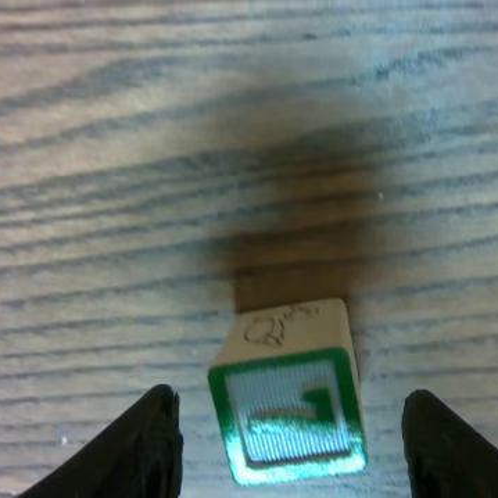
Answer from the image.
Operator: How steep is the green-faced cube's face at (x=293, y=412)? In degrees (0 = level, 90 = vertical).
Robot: 13 deg
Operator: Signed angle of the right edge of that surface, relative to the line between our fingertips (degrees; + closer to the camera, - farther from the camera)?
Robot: 6
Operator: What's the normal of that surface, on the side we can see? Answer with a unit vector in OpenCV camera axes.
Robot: x=-0.22, y=-0.01, z=-0.98
